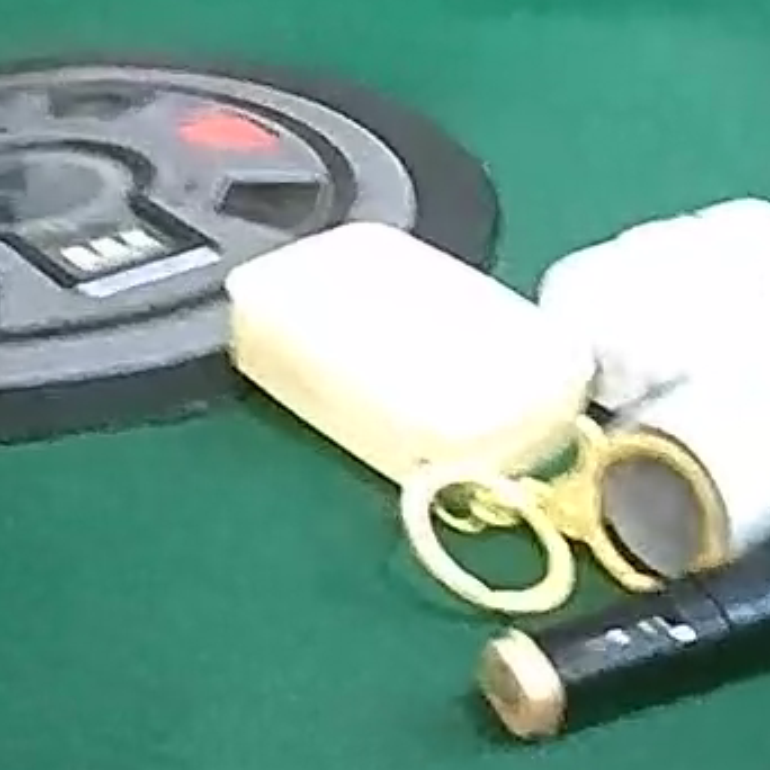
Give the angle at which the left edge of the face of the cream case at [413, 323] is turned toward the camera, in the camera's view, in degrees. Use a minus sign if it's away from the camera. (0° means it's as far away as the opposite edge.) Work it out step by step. Normal (right, down, forward): x=0.04, y=-0.81, z=-0.58
Result: 5
